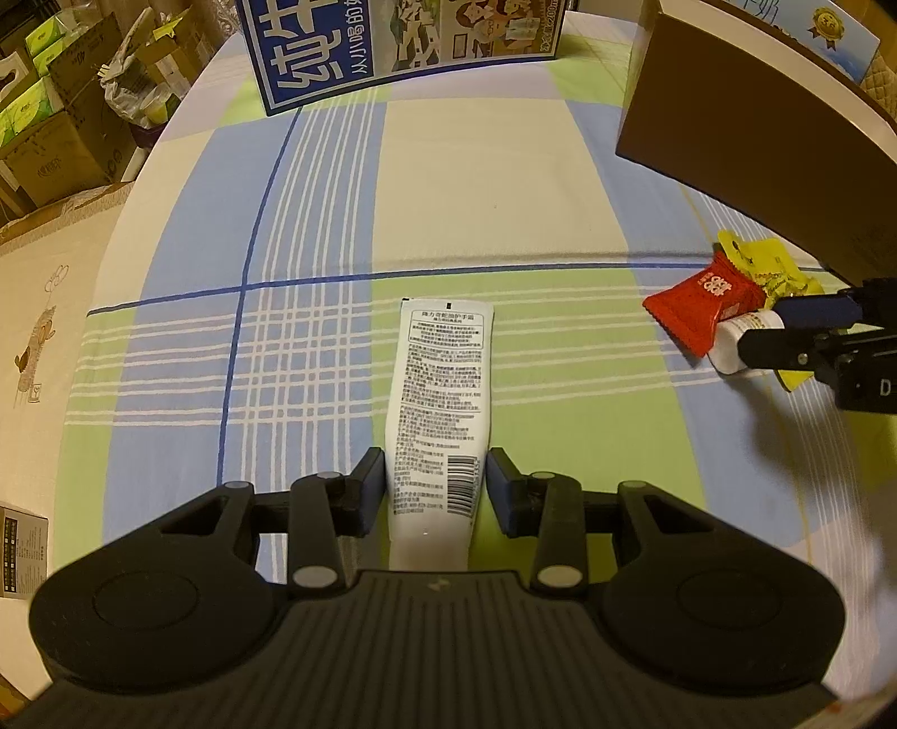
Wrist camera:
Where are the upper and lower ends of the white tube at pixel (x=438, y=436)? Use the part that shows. (x=450, y=298) and (x=424, y=573)
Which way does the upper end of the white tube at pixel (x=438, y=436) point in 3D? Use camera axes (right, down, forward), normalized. (0.08, -0.87, 0.49)
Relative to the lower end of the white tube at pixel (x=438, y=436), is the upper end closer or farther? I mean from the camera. Farther.
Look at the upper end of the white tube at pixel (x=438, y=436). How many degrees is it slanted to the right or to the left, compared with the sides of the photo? 5 degrees to the right.
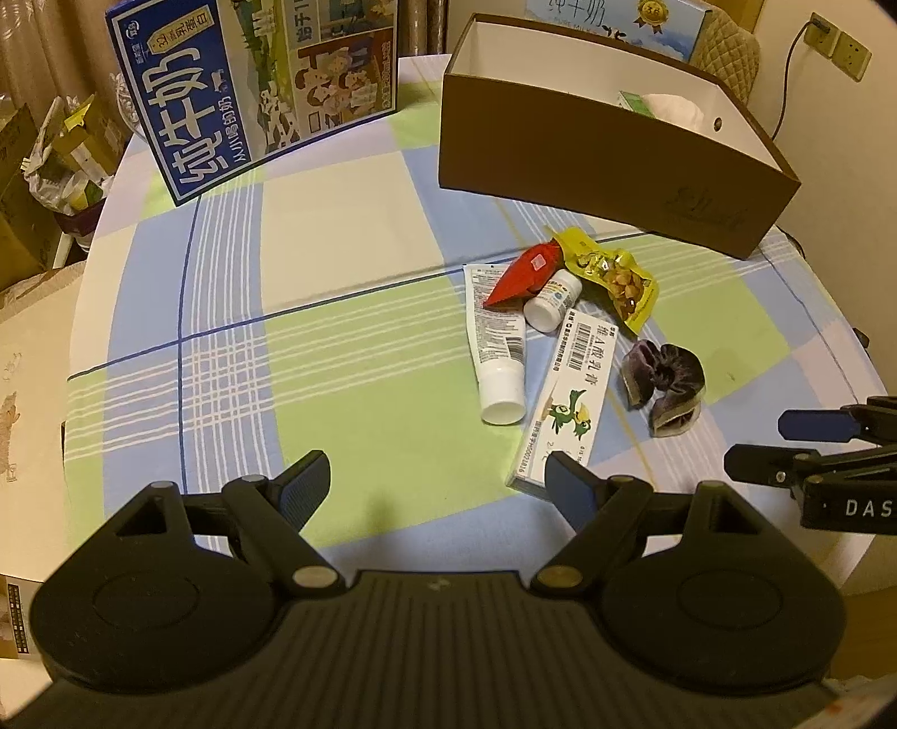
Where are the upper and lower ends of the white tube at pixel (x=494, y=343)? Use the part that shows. (x=473, y=263) and (x=513, y=423)
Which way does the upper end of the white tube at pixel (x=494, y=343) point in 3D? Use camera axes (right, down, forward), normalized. (-0.10, -0.74, 0.67)
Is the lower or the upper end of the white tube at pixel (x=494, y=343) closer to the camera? The lower end.
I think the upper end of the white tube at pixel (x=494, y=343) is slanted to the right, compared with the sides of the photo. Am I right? Nope.
